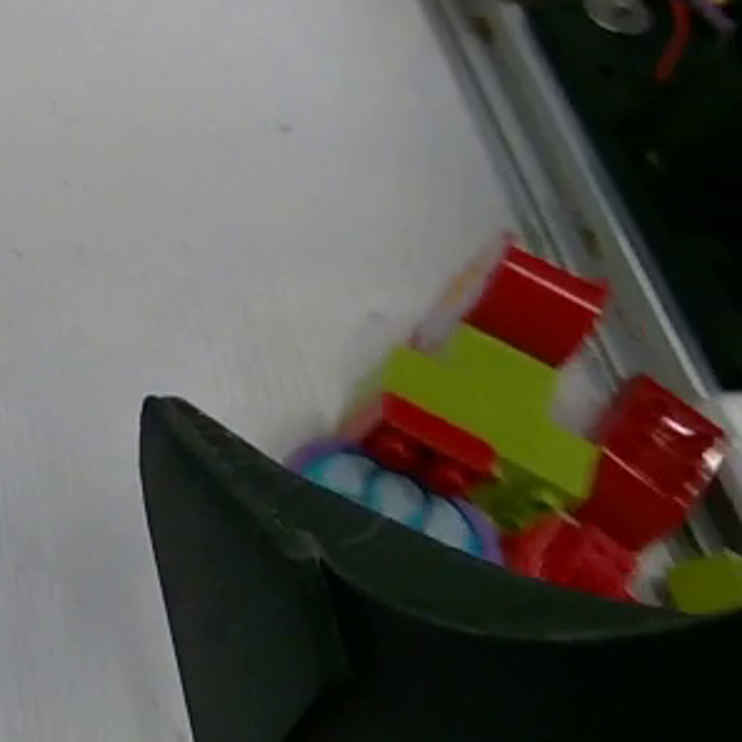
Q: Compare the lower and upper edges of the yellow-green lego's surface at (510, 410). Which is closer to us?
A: Lower.
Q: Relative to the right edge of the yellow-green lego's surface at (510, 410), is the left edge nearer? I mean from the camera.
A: Yes.
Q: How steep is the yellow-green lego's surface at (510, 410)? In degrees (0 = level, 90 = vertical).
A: 5 degrees.
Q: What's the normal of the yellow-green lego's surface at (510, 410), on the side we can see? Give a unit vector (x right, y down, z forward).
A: [0.49, -0.47, -0.74]
